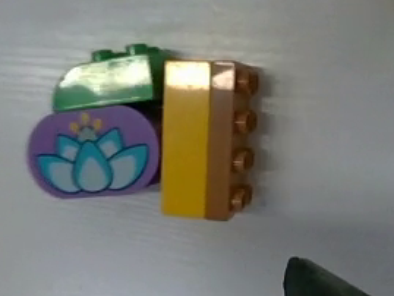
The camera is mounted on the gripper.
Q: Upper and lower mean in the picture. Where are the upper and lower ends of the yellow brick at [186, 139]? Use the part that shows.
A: [193, 61] and [179, 215]
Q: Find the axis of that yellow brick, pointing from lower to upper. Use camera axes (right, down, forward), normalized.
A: x=0.09, y=-0.99, z=-0.08
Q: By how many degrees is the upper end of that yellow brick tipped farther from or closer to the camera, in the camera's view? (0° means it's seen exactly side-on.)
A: Closer to the camera by 4 deg.
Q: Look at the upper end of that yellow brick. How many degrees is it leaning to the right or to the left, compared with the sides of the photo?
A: To the right by 5 deg.
